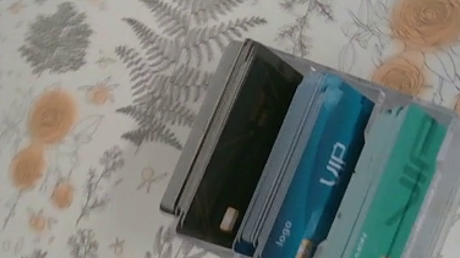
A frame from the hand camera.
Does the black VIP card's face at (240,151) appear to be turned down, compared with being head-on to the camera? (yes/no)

yes

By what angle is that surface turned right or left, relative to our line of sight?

43 degrees right

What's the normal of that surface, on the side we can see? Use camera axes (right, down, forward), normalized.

(0.65, 0.19, -0.74)

